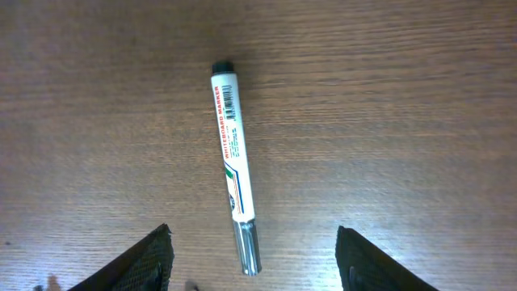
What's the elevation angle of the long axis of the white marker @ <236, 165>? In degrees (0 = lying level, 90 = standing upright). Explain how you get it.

Ends: lower <252, 275>; upper <220, 61>
Axis, upper to lower (right, down, forward): x=0.13, y=0.98, z=0.12
Up: x=-0.06, y=0.11, z=-0.99
Result: 1 deg

